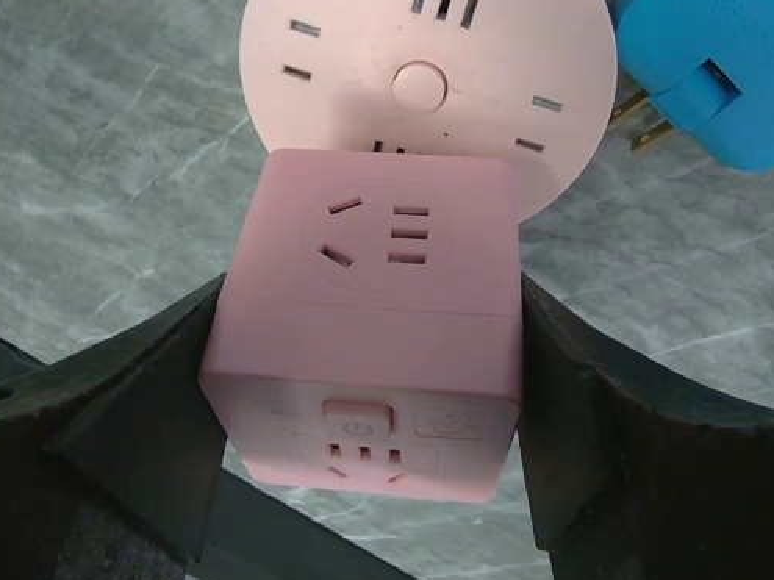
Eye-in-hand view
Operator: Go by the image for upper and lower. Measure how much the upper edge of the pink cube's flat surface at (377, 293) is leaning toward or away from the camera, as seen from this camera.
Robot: 33° away
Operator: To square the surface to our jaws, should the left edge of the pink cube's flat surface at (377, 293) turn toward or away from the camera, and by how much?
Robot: turn it 2° toward the camera
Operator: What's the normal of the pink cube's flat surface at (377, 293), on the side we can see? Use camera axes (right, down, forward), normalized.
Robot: (-0.05, -0.54, -0.84)
